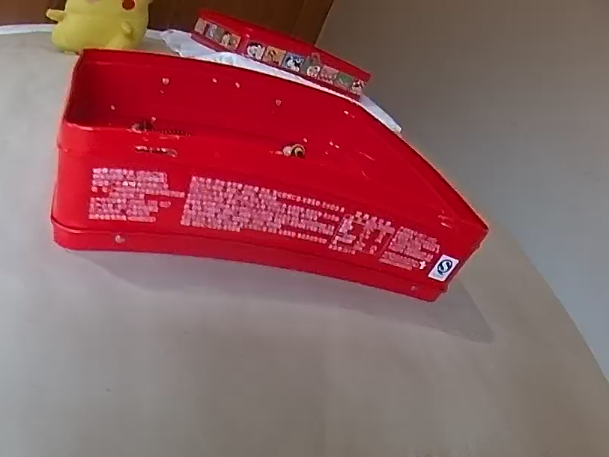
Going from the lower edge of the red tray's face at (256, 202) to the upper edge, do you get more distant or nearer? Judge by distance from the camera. Nearer.
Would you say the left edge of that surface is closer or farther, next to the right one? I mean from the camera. Closer.
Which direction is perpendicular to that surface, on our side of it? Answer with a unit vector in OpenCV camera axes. x=0.30, y=0.54, z=-0.79
